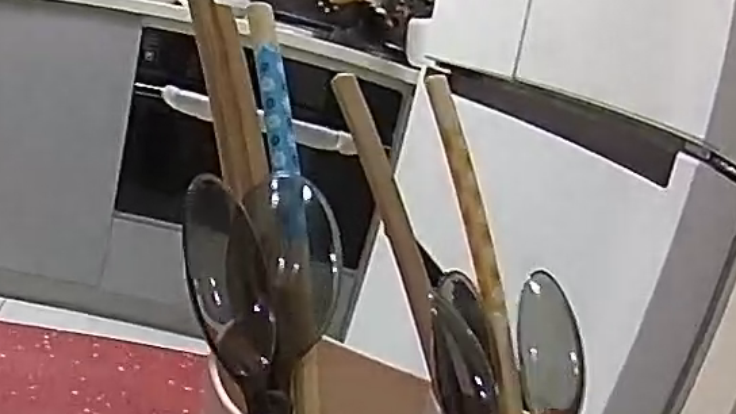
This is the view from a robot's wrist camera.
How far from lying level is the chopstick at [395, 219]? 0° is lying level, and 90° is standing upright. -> 51 degrees
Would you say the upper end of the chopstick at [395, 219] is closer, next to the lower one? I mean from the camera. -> no
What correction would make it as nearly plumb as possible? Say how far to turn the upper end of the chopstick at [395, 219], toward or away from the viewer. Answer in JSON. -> {"turn": "toward", "degrees": 20}
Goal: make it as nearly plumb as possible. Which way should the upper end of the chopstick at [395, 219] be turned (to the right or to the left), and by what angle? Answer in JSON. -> {"turn": "right", "degrees": 35}
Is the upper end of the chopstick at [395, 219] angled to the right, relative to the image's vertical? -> no
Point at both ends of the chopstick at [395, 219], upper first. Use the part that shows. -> [341, 73] and [438, 370]
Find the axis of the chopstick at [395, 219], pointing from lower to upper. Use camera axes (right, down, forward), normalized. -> [-0.28, -0.94, 0.18]
